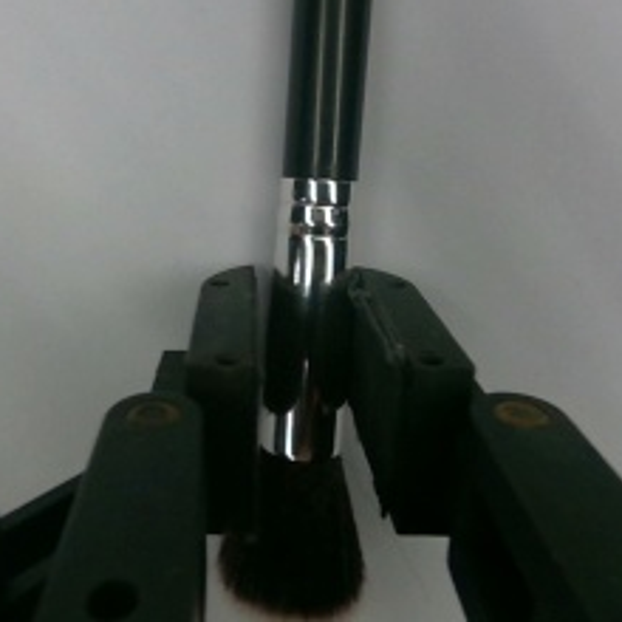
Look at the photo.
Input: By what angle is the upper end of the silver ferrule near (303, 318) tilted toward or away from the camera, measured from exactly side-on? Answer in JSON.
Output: {"direction": "toward", "degrees": 13}
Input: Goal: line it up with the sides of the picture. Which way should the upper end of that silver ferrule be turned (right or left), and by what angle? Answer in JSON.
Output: {"turn": "left", "degrees": 4}
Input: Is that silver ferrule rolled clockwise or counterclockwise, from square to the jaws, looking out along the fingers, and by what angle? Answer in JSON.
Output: {"direction": "clockwise", "degrees": 3}
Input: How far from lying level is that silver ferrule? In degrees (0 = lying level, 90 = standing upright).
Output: 2 deg
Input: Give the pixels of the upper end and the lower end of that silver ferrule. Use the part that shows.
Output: (313, 180) and (293, 459)
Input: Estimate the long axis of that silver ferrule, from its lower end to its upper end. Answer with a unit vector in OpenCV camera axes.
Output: [0.07, -0.98, -0.21]
